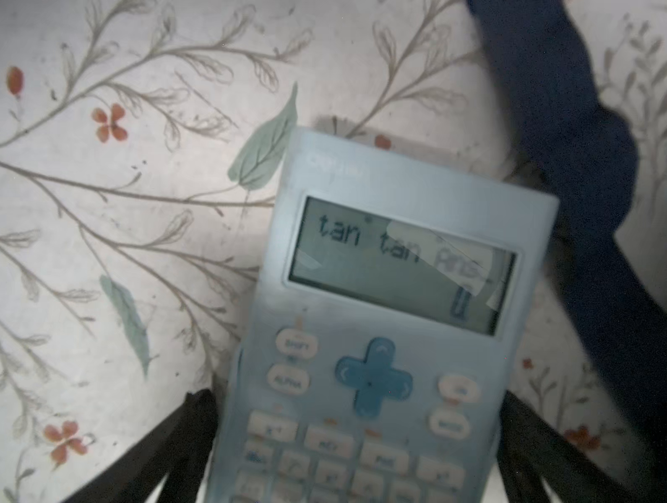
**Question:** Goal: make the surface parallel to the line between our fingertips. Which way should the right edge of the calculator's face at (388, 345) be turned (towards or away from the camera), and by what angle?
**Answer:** 0°

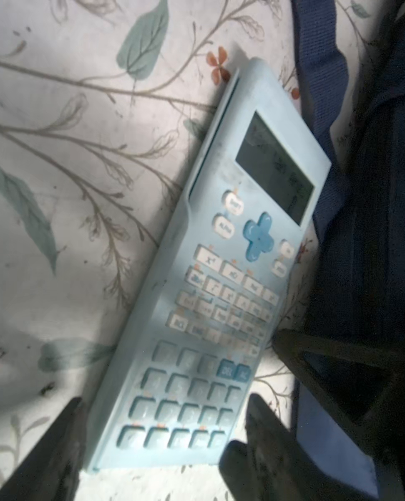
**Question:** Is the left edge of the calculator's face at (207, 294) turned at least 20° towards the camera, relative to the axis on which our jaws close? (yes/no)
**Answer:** Yes

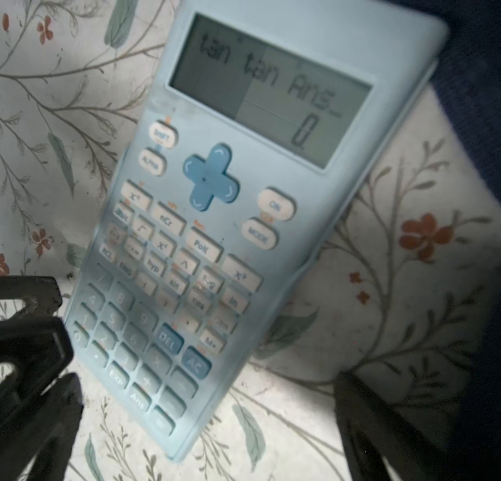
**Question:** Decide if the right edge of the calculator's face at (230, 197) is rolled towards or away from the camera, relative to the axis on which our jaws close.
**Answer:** Towards the camera

